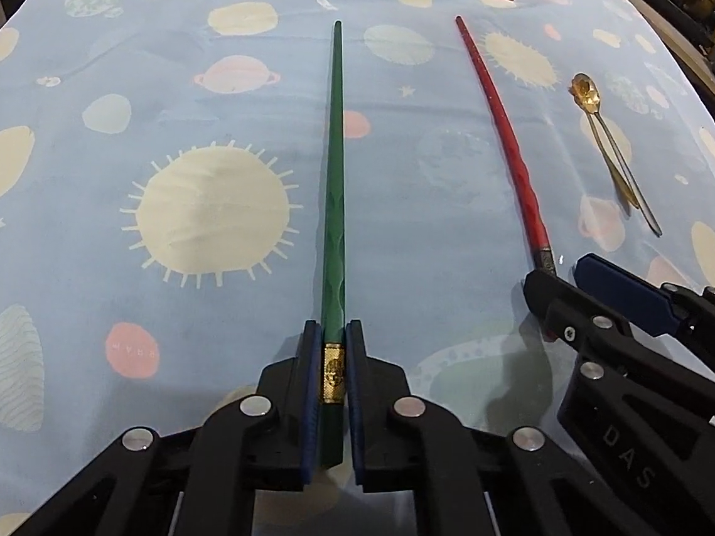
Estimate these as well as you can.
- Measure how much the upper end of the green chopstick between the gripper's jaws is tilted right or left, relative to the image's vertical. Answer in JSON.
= {"direction": "right", "degrees": 1}
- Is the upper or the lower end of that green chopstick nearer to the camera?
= the lower end
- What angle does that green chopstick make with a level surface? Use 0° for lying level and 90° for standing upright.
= 3°
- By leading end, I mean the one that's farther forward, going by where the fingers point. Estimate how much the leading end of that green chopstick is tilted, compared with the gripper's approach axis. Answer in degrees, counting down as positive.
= -43
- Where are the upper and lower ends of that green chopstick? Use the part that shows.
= (337, 21) and (331, 467)
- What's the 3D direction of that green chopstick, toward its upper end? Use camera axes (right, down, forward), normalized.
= (-0.02, -0.89, 0.45)
